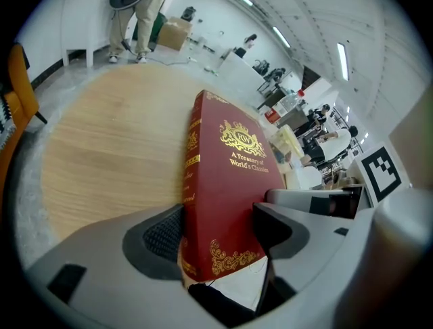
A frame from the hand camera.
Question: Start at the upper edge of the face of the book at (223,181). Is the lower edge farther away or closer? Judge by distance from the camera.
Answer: closer

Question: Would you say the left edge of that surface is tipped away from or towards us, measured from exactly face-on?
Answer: towards

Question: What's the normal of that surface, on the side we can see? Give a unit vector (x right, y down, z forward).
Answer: x=0.50, y=-0.43, z=-0.75

